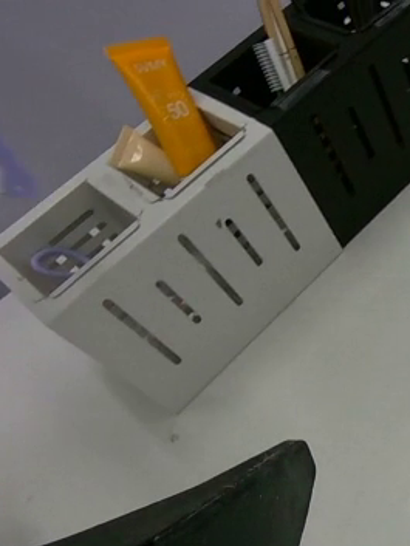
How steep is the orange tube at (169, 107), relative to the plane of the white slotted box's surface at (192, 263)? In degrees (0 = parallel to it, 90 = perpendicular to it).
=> 31°
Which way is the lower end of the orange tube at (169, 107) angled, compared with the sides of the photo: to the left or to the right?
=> Right
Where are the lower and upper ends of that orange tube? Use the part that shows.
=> (202, 168) and (131, 39)
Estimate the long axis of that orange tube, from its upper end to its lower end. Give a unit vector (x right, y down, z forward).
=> [0.46, 0.88, 0.07]
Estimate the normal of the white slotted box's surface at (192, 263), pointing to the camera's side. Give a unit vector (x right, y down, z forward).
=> [0.48, 0.40, -0.78]
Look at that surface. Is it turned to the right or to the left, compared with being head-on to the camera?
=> Right
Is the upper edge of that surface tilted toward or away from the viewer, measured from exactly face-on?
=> Toward
